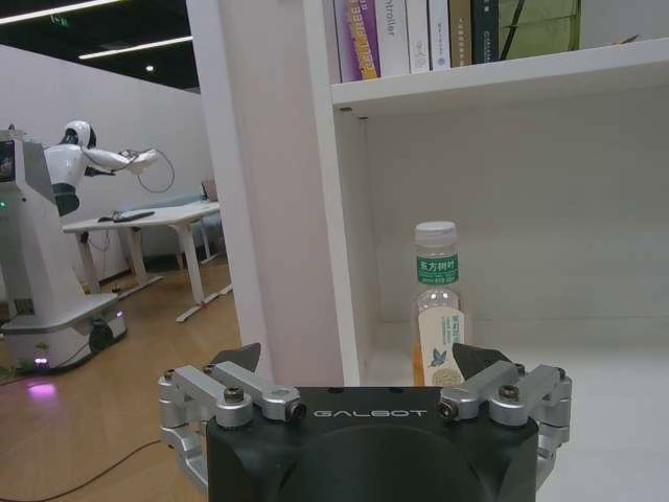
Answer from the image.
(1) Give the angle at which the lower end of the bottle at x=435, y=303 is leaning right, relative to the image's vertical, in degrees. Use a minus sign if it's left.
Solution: -1
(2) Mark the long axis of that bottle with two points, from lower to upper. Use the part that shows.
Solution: x=434, y=386 and x=436, y=222
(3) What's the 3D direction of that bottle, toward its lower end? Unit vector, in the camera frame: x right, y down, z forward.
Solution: [0.01, 1.00, 0.06]
